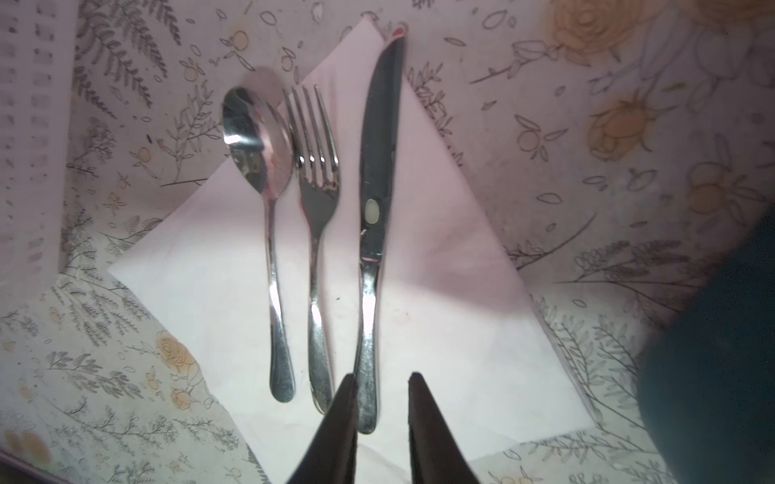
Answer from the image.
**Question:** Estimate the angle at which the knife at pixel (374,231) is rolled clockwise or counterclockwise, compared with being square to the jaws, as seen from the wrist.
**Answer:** Clockwise by 5 degrees

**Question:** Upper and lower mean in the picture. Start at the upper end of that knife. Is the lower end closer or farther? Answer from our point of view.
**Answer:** Farther

